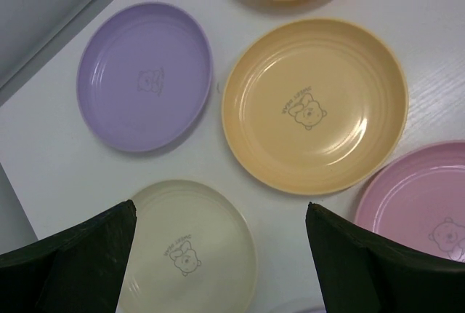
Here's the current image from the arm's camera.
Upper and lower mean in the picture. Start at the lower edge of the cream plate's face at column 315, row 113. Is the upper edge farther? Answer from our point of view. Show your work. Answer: Normal (right, down, forward): [-0.25, -0.13, -0.96]
Result: Yes.
